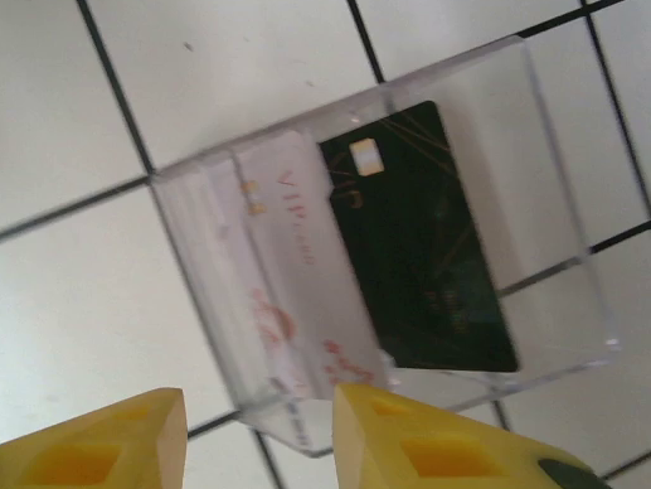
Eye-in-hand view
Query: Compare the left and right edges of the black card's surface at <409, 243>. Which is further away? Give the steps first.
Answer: Normal (right, down, forward): x=-0.59, y=0.33, z=-0.74
Result: the left edge
